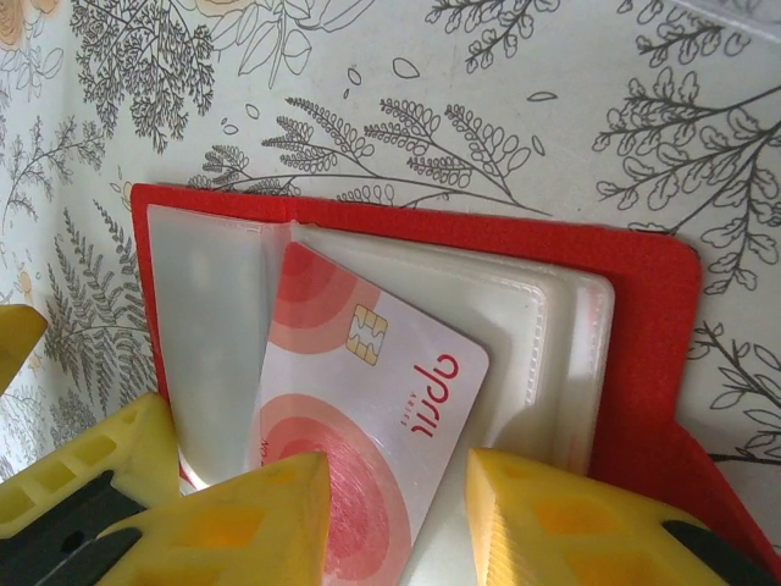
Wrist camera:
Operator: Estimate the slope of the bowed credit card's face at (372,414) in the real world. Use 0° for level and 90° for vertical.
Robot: 1°.
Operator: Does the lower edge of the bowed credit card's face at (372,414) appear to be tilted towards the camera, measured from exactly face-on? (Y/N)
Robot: N
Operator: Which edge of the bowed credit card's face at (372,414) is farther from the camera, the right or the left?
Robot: The left edge.
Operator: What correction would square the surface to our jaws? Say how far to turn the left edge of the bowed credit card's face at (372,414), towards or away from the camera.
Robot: Turn it 34° towards the camera.
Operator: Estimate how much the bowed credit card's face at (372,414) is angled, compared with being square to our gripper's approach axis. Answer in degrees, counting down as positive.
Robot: -13
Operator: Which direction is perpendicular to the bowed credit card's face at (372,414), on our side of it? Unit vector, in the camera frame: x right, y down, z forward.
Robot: [-0.57, 0.18, -0.80]
